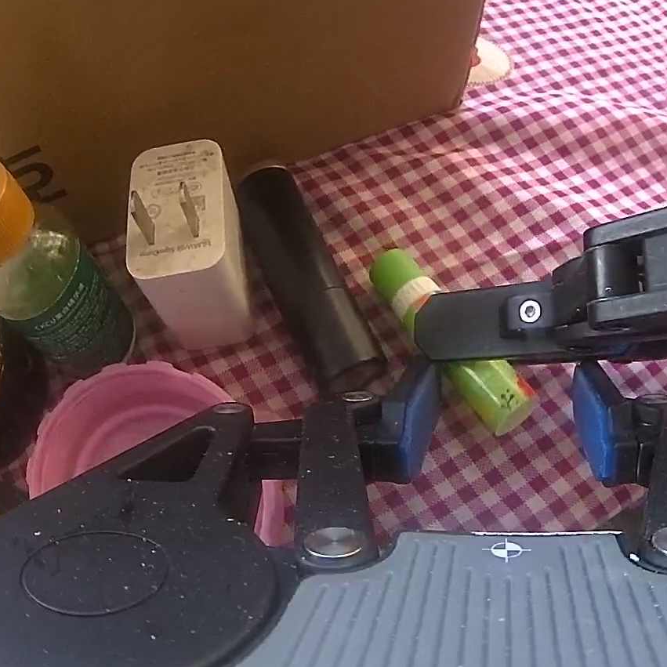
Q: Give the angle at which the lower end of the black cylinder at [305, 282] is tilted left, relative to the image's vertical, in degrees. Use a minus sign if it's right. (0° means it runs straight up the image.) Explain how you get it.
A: Ends: lower [361, 390]; upper [254, 171]
Result: -26
